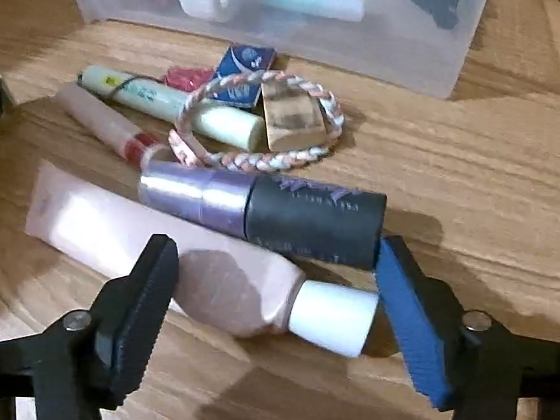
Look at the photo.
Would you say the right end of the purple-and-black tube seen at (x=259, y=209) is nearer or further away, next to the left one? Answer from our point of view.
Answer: nearer
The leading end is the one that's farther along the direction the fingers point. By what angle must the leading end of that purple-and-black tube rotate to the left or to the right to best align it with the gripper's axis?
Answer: turn it right by 70°
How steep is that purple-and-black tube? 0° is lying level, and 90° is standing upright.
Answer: 4°
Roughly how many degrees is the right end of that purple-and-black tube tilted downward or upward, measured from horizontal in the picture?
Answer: down by 14°
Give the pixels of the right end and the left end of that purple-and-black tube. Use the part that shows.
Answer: (x=381, y=238) and (x=139, y=176)
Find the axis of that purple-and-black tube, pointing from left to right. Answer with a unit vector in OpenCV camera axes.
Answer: (0.94, 0.23, -0.25)
